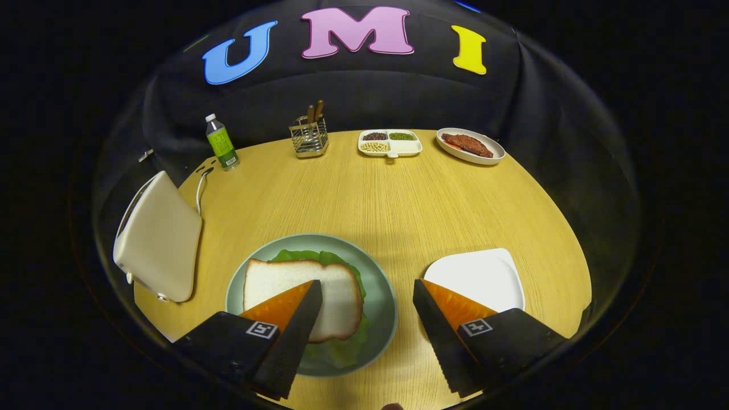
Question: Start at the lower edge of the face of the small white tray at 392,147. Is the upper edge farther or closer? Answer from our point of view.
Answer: farther

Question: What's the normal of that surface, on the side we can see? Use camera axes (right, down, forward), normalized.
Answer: (-0.06, -0.67, -0.74)

